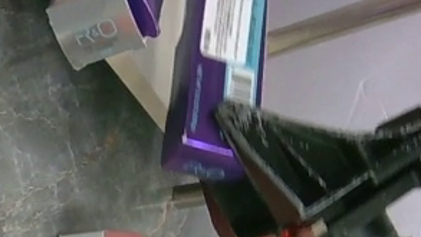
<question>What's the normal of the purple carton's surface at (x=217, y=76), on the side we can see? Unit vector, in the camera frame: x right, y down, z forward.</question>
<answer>(0.51, -0.36, -0.78)</answer>
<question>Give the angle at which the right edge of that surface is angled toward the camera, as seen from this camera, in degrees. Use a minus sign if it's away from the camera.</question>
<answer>-34</answer>
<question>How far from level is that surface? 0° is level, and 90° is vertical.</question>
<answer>36 degrees.</answer>
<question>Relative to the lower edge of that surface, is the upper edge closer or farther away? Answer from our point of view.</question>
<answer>Farther away.</answer>
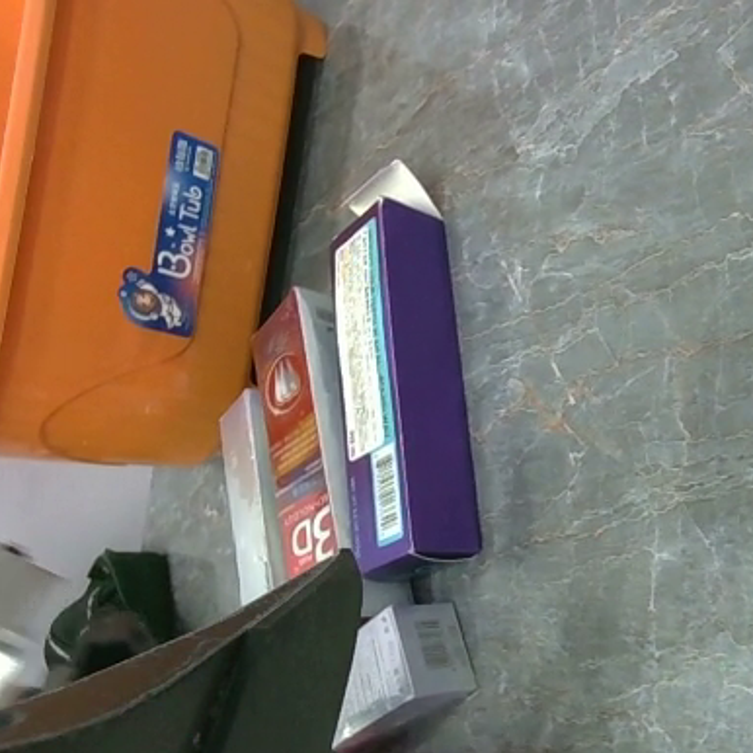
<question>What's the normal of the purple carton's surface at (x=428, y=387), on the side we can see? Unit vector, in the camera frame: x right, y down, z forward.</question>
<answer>(0.48, -0.40, -0.78)</answer>
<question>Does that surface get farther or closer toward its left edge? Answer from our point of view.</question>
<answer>Closer.</answer>
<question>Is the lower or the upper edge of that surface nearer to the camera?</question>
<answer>Lower.</answer>
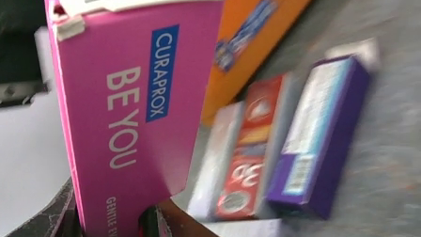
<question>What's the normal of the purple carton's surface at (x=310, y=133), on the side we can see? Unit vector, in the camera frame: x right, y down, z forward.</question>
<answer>(-0.61, -0.56, -0.56)</answer>
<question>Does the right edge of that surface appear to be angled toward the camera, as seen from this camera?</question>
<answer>Yes.</answer>
